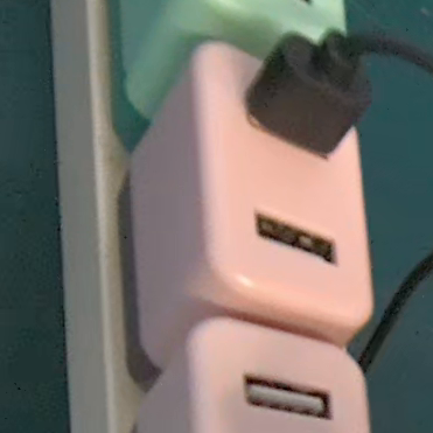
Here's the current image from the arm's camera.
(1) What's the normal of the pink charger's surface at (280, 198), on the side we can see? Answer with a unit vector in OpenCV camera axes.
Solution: [0.32, -0.47, -0.83]
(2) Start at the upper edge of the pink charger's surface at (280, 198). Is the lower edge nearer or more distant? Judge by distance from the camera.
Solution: nearer
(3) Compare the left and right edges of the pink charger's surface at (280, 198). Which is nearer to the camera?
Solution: left
